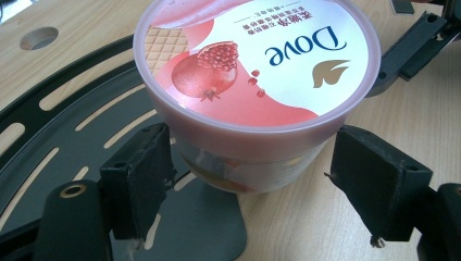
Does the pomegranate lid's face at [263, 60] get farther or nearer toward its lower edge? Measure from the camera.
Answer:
nearer
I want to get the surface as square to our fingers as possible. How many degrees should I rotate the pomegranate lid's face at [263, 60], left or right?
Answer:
0°
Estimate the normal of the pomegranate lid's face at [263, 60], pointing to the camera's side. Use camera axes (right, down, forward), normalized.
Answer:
[0.00, -0.44, -0.90]
